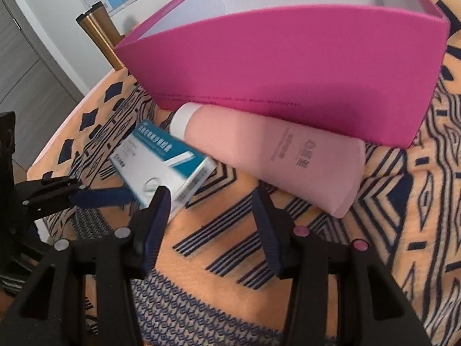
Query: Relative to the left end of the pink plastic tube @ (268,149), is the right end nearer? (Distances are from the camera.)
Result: Yes.
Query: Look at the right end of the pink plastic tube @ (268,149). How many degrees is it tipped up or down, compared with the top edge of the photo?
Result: 21 deg down.
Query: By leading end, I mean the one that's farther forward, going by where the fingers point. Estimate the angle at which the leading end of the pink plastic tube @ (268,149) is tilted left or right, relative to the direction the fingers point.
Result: 51 deg left.
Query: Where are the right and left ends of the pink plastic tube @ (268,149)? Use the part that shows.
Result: (361,185) and (173,115)
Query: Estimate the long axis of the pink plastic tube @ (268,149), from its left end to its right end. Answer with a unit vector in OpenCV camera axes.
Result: [0.82, 0.39, -0.43]
